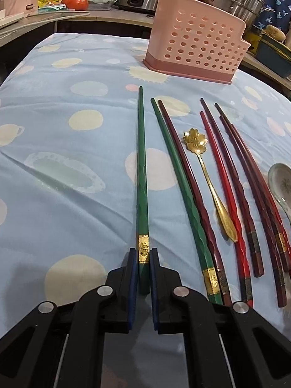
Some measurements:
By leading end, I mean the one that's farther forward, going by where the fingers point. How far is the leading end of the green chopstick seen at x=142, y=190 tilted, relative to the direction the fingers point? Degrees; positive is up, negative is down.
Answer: 47
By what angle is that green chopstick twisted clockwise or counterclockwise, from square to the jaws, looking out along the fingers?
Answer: counterclockwise by 1 degree
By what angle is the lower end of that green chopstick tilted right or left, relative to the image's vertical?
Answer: right by 1 degree
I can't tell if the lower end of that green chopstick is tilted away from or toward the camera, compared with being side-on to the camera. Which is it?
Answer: toward the camera
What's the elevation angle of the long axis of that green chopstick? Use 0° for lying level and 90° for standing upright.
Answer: 1 degree
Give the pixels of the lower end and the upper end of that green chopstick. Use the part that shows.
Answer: x=143, y=295 and x=140, y=86
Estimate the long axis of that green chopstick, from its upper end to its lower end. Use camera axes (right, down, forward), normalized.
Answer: (0.02, 0.86, -0.51)
